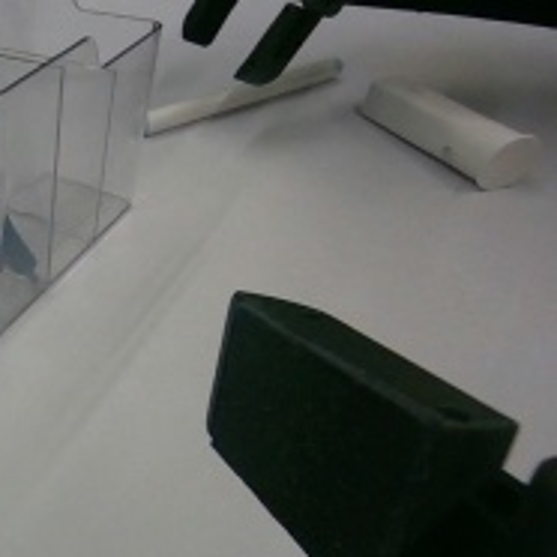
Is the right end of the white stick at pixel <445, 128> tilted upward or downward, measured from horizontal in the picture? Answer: downward
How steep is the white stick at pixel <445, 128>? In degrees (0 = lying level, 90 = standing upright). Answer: 0°
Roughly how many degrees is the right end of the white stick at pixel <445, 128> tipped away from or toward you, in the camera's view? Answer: toward me by 37°
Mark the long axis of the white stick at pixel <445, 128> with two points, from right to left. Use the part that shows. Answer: <529, 172> and <370, 88>
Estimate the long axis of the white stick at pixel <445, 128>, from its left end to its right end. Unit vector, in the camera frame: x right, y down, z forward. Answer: x=0.53, y=0.60, z=-0.60
